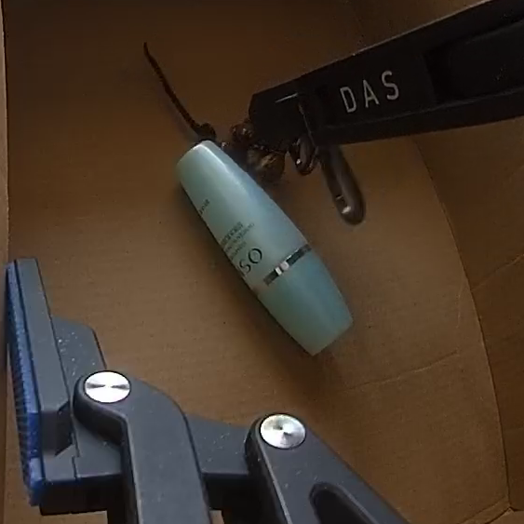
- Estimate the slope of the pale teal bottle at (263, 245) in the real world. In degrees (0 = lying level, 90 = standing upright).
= 0 deg
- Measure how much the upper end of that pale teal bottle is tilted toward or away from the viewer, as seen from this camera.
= away by 6 deg
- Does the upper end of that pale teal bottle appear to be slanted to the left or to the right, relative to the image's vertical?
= left
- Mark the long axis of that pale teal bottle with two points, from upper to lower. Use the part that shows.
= (189, 150) and (332, 342)
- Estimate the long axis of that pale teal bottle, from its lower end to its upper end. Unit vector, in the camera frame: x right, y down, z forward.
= x=-0.61, y=-0.79, z=0.07
